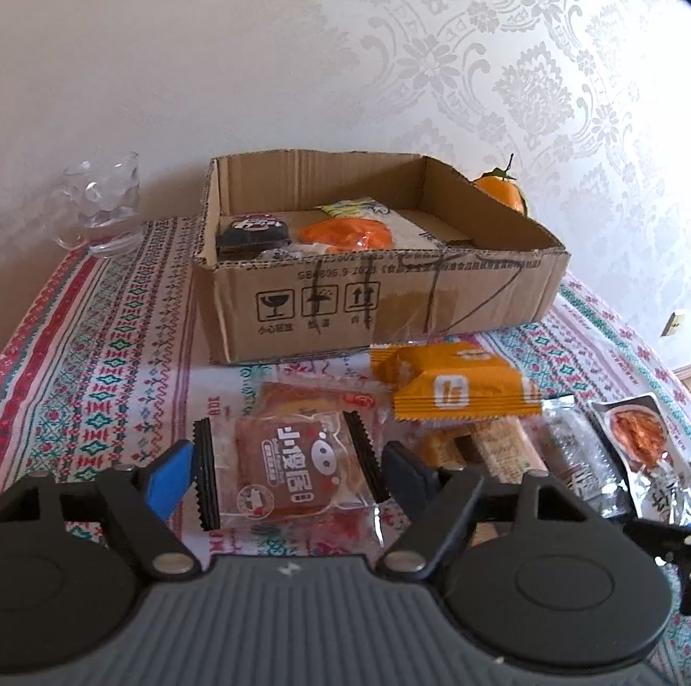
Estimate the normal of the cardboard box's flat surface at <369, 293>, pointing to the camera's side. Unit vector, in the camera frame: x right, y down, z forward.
x=0.27, y=0.63, z=-0.73

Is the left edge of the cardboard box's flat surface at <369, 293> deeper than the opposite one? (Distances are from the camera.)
no

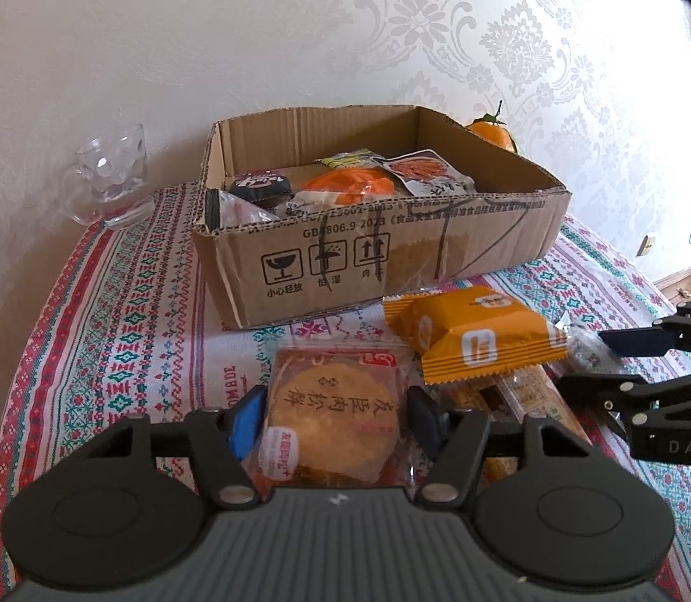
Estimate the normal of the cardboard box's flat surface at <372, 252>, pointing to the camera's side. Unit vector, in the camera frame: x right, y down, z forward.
x=0.31, y=0.65, z=-0.69

